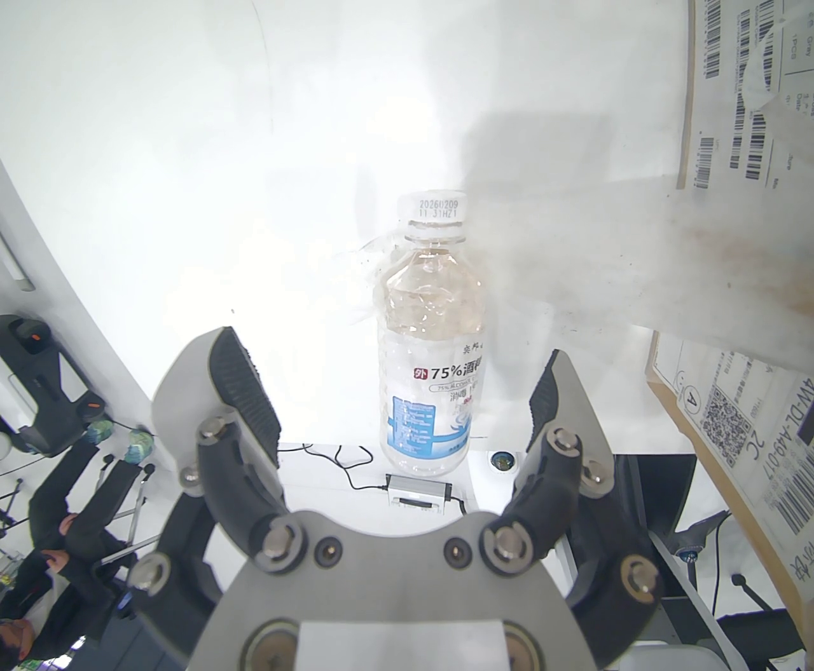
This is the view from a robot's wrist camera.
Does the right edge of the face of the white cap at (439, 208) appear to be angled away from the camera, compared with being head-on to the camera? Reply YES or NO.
NO

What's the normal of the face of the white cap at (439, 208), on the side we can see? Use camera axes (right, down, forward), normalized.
[-0.24, 0.48, -0.84]

